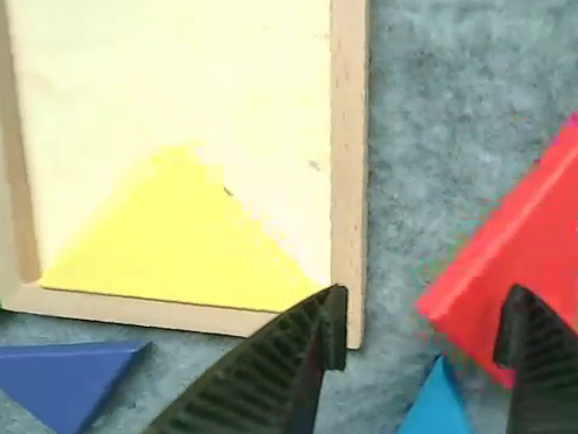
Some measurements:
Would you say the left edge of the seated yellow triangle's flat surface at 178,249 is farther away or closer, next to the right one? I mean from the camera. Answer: Farther away.
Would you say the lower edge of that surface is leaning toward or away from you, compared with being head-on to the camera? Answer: Away.
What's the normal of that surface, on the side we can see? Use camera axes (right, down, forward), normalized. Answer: (-0.30, 0.24, -0.92)
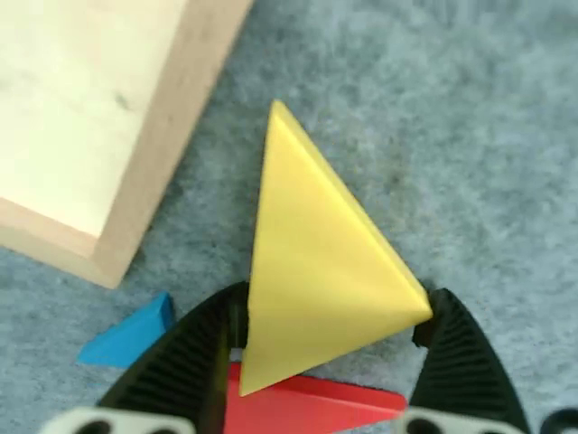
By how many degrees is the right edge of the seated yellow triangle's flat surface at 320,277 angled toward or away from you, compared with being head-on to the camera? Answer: Toward by 2°.
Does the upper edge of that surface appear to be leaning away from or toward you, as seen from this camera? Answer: Toward.
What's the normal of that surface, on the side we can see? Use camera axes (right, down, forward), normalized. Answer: (-0.09, 0.55, -0.83)
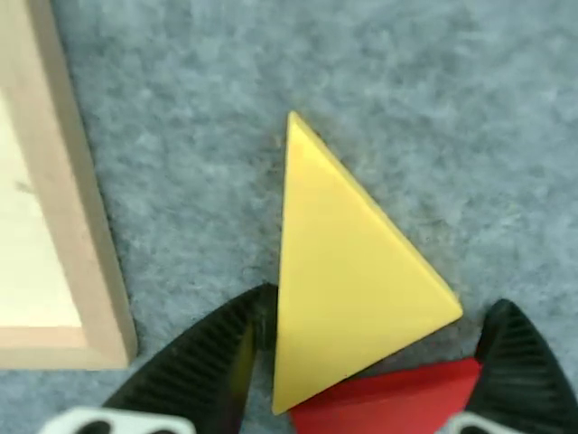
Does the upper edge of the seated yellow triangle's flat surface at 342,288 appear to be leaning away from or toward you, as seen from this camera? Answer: Toward.
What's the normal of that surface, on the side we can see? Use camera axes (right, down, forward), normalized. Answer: (-0.05, 0.46, -0.89)
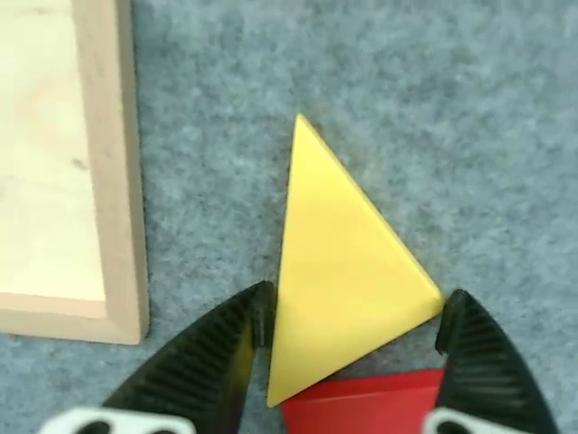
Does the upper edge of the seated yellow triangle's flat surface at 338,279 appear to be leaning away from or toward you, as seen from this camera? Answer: Toward.
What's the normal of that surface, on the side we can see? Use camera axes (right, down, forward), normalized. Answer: (-0.07, 0.36, -0.93)
